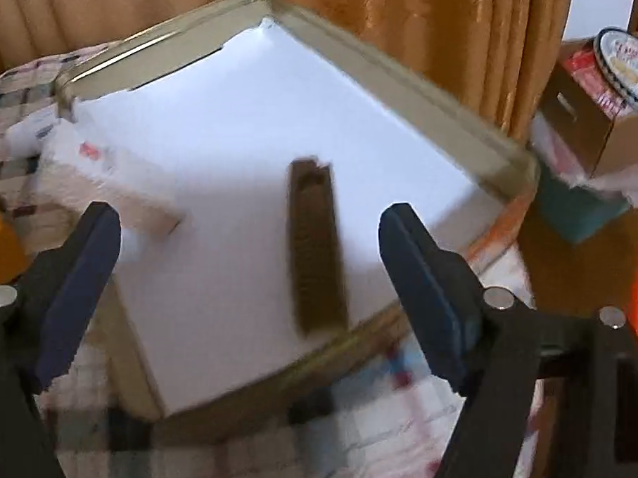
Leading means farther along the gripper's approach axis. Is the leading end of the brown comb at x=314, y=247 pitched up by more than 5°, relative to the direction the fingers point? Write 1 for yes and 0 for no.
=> 1
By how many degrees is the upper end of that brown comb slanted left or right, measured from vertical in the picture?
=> 6° left
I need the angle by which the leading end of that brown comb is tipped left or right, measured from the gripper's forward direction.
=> 1° right
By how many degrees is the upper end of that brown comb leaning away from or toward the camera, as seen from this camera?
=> 33° away
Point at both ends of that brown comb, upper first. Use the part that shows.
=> x=305, y=158 and x=323, y=335
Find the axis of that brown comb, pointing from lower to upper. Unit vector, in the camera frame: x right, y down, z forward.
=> [-0.10, -0.84, 0.54]
